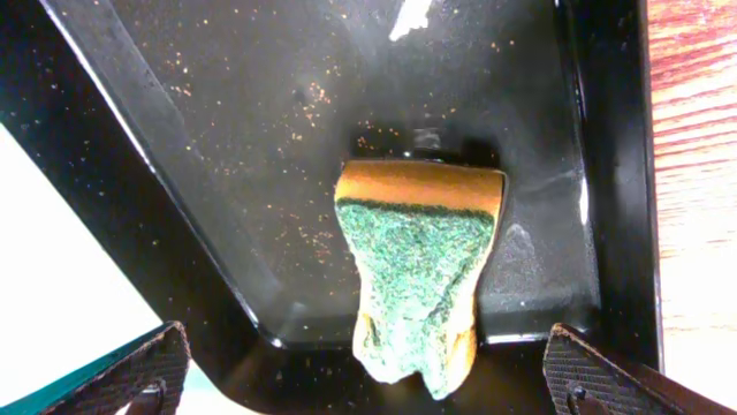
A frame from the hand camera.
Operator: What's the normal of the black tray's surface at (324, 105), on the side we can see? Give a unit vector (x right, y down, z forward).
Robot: (-0.24, 0.50, -0.83)
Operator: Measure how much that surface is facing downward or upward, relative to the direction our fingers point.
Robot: 7 degrees down.
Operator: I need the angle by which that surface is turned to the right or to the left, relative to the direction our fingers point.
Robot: 14 degrees left.
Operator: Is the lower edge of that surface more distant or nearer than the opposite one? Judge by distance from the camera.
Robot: More distant.
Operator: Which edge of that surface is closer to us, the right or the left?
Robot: Right.
